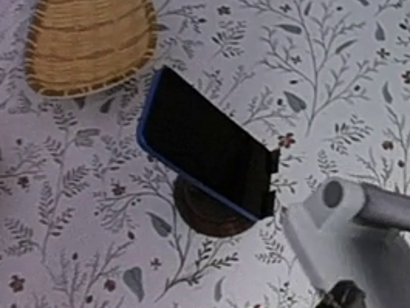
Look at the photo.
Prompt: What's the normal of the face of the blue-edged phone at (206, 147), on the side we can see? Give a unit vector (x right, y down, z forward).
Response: [0.70, -0.21, -0.68]

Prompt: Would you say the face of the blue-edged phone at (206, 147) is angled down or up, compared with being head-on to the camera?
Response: up

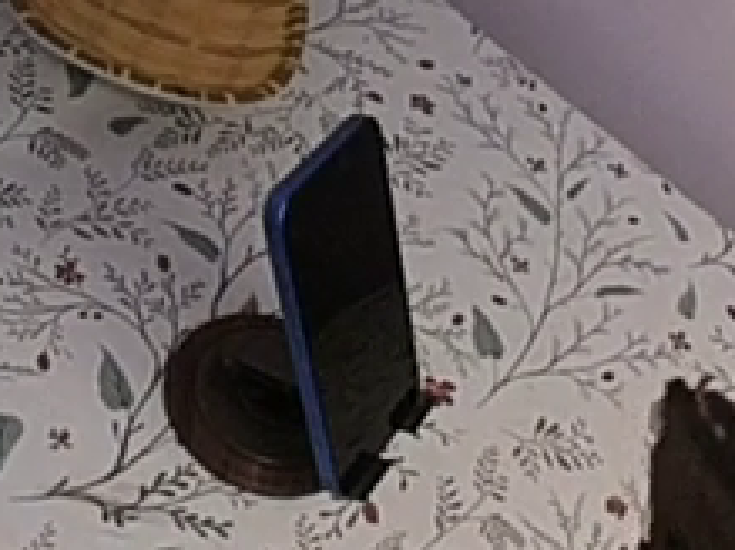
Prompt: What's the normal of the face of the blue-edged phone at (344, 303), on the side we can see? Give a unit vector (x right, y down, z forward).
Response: [0.87, 0.18, -0.46]

